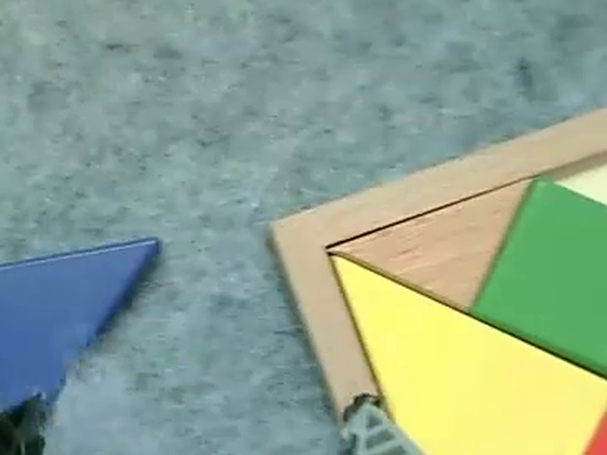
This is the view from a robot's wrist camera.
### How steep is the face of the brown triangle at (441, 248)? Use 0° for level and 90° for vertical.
1°

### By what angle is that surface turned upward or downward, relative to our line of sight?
upward by 5°

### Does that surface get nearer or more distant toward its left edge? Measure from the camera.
nearer

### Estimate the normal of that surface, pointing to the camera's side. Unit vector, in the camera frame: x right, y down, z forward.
(0.14, -0.11, -0.98)

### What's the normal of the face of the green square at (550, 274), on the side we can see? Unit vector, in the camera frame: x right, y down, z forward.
(0.12, -0.10, -0.99)

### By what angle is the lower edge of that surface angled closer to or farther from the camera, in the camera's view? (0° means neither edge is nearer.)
closer to the camera by 2°

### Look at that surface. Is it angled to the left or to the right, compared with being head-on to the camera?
to the right

